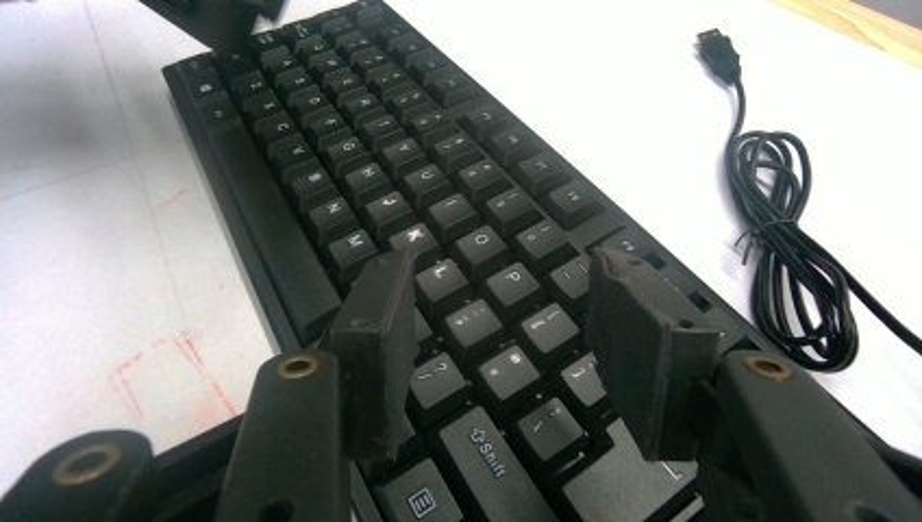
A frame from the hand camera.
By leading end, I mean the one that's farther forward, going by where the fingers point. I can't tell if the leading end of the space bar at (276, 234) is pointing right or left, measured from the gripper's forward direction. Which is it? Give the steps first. Ends: upper (221, 126); lower (326, 334)
Axis, lower to upper (right, down, forward): x=-0.53, y=-0.68, z=0.51
Fingers: x=-0.01, y=-0.31, z=0.95
Result: left
